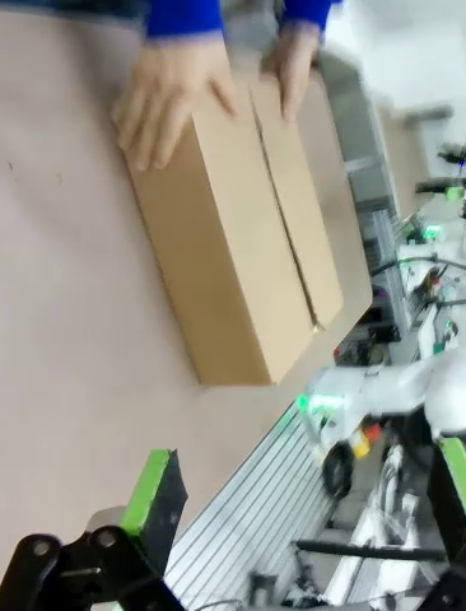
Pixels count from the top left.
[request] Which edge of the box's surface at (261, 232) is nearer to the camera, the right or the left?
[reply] left
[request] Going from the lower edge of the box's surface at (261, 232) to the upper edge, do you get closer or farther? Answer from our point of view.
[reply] farther
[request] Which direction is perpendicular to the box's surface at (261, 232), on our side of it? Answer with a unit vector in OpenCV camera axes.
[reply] [0.81, -0.10, -0.58]
